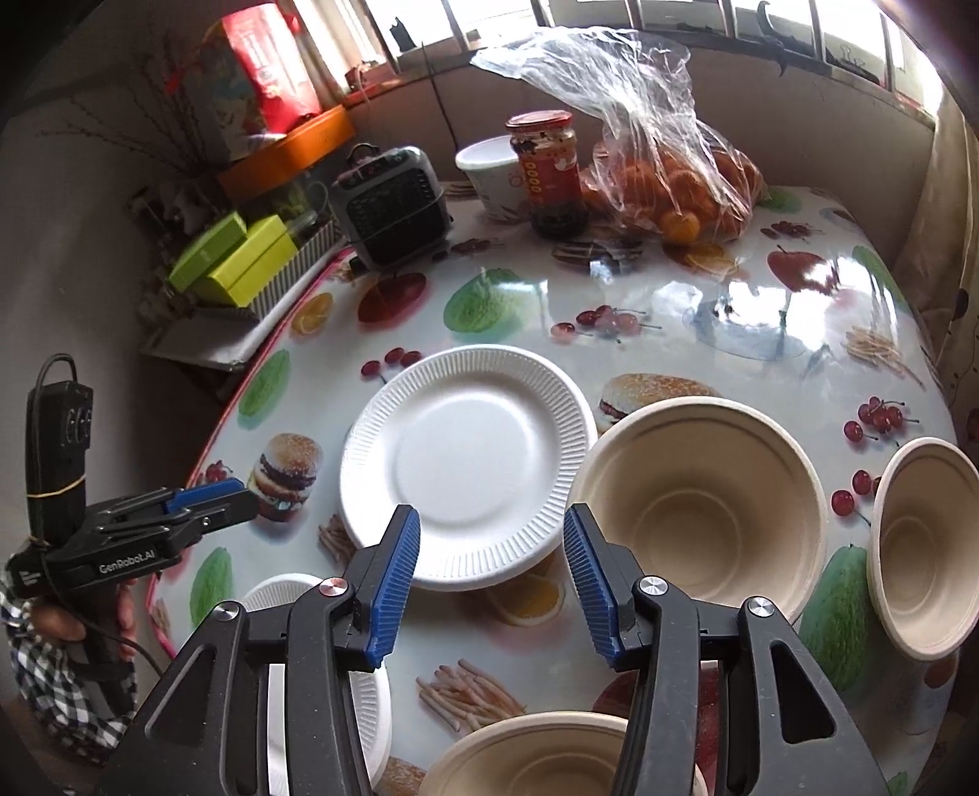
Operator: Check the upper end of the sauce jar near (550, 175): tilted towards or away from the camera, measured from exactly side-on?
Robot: Towards the camera.
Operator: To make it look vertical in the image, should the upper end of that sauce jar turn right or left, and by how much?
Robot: Turn it 9 degrees right.
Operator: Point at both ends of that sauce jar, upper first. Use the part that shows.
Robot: (539, 111) and (559, 240)
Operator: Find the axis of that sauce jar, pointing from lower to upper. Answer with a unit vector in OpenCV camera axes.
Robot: x=-0.21, y=-0.58, z=-0.78
